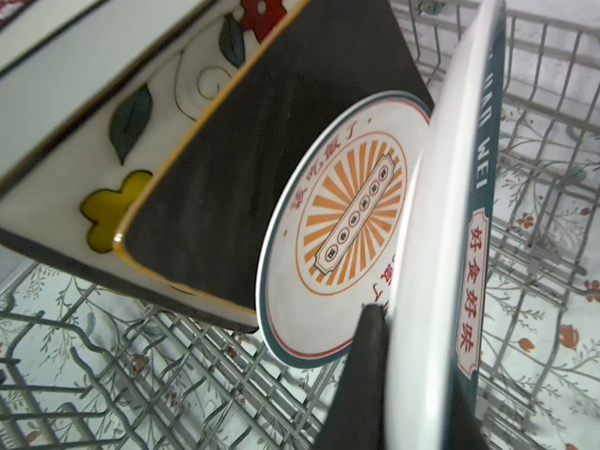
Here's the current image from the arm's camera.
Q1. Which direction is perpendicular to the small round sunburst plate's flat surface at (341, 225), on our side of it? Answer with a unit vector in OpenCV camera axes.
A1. (0.64, 0.38, -0.67)

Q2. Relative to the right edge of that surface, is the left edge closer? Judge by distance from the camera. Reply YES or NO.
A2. YES

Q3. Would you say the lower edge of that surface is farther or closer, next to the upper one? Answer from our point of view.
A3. farther

